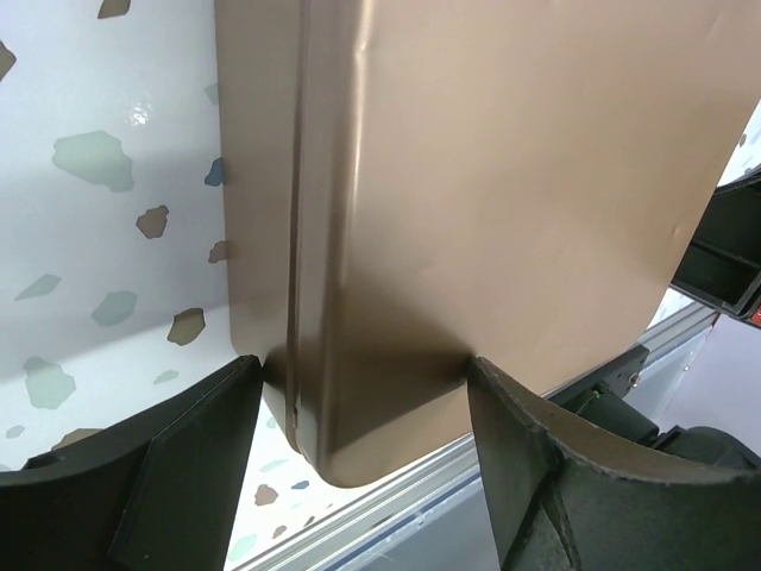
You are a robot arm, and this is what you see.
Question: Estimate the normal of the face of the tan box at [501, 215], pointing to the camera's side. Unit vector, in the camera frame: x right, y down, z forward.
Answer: x=0.55, y=0.47, z=-0.70

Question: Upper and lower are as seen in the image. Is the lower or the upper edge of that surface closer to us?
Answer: Upper

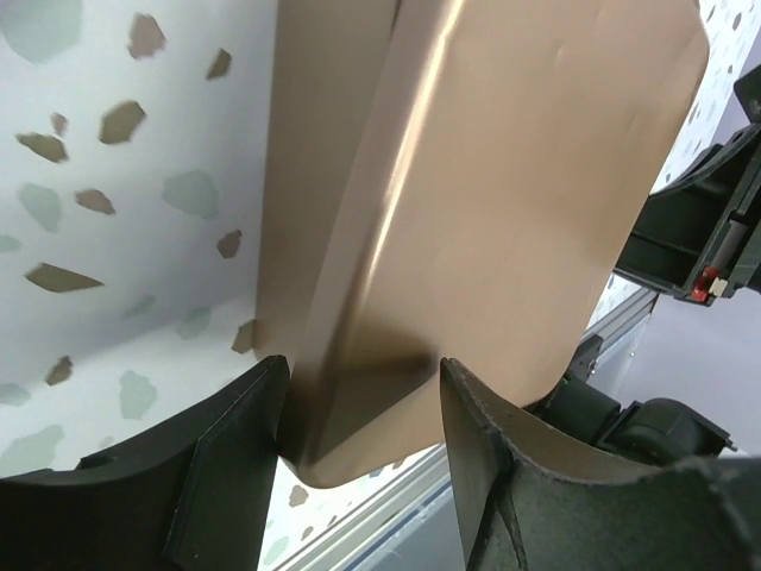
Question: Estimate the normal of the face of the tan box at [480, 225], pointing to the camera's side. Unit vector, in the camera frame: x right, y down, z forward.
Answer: x=0.65, y=0.41, z=-0.65

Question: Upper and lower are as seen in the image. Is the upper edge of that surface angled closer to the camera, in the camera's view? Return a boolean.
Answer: True

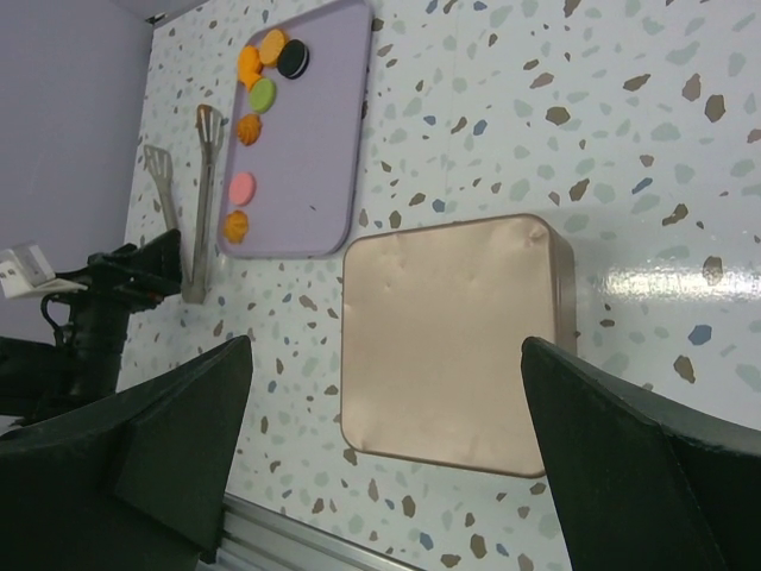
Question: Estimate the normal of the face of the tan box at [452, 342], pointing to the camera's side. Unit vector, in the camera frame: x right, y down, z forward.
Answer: x=-0.56, y=-0.14, z=-0.82

